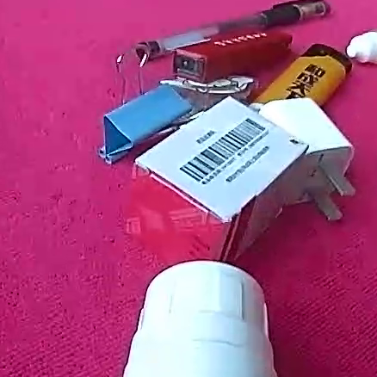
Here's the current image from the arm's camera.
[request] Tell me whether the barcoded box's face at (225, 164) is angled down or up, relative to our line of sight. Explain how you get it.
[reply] Normal (right, down, forward): (0.18, -0.69, -0.70)
Result: Up
